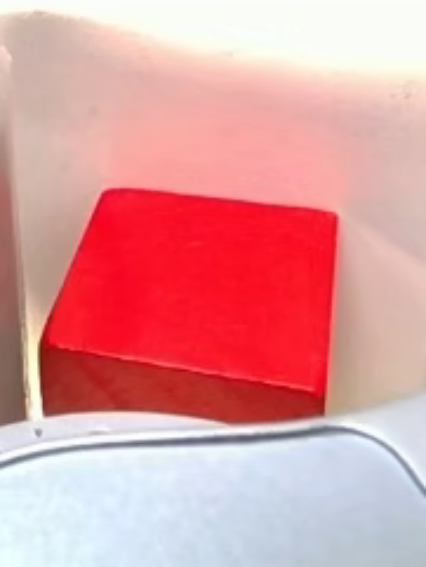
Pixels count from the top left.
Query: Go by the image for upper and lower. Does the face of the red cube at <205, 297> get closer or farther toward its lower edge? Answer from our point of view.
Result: Closer
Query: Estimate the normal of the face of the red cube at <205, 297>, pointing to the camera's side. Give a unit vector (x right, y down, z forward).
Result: (0.07, -0.78, -0.63)
